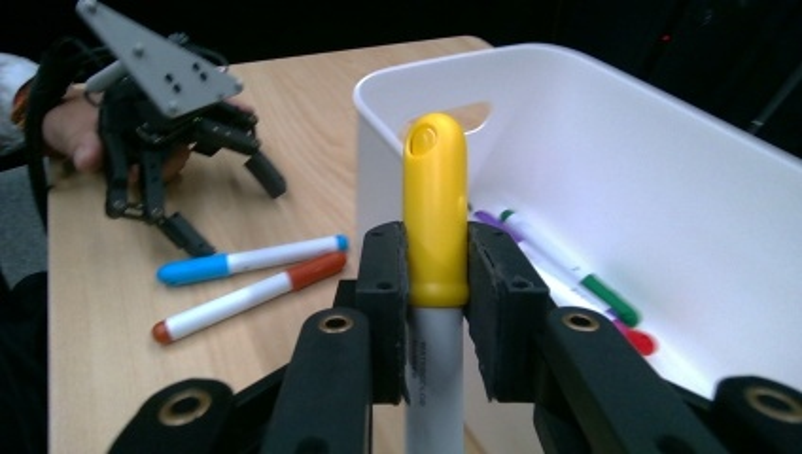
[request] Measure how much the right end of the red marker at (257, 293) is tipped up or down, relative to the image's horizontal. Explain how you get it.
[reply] Ends: right (346, 257); left (152, 335)
Result: 22 degrees up
